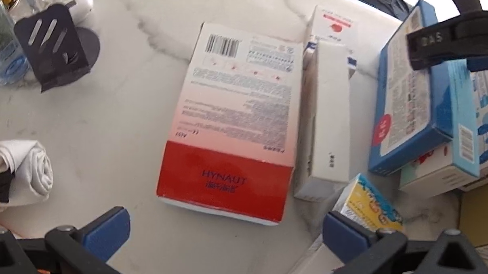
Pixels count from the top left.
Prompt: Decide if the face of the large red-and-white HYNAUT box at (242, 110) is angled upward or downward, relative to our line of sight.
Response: Up.

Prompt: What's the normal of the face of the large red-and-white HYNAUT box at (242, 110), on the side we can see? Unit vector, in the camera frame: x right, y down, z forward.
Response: x=0.16, y=-0.39, z=-0.91

